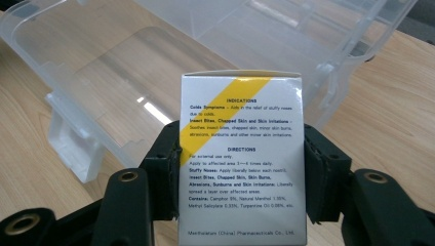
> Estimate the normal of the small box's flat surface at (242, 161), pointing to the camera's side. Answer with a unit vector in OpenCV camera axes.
(0.00, -0.15, -0.99)
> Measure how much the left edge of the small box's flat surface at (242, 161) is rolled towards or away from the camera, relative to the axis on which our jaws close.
away by 1°
